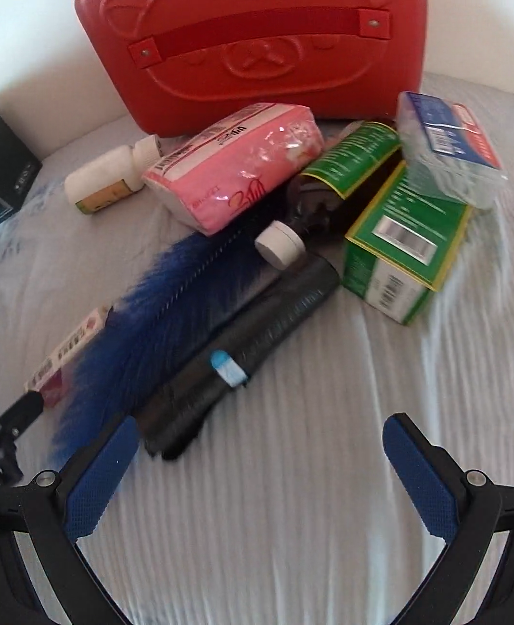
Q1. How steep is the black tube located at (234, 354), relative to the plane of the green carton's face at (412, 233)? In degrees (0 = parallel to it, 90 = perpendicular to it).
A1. 2°

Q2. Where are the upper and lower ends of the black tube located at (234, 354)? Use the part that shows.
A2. (325, 259) and (144, 448)

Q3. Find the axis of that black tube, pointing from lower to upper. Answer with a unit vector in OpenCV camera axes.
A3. [0.69, -0.71, 0.16]

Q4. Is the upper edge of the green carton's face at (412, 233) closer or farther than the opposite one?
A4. farther

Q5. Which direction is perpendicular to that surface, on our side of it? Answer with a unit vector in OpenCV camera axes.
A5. [-0.18, -0.34, -0.92]

